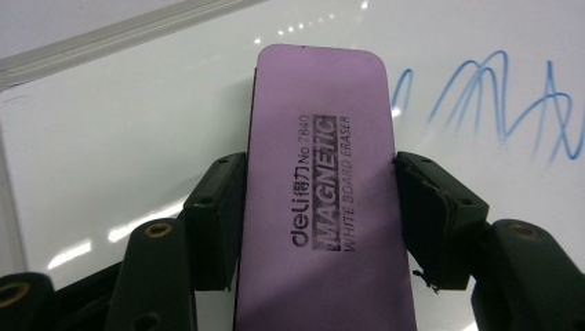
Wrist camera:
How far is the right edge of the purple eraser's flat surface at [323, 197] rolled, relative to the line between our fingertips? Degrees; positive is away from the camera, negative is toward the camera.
4

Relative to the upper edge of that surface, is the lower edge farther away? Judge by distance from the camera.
no

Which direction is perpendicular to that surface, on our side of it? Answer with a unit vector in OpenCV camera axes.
x=0.07, y=-0.36, z=-0.93

